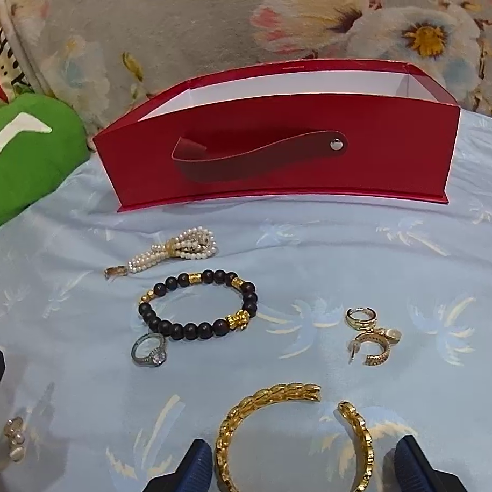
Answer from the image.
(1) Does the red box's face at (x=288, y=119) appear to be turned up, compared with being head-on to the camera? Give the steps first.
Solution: Normal (right, down, forward): x=-0.23, y=0.63, z=-0.74
Result: no
